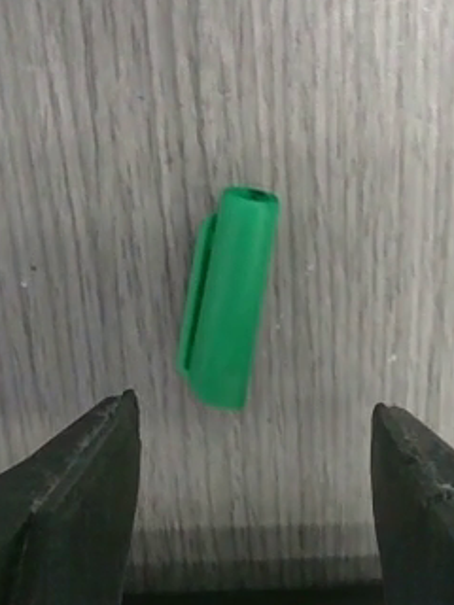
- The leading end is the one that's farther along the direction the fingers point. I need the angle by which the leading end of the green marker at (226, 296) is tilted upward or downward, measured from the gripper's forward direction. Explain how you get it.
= Ends: upper (246, 187); lower (207, 404)
Axis, lower to upper (right, down, forward): (0.17, -0.92, -0.34)
Fingers: (0.03, -0.75, 0.66)
Result: upward by 61 degrees
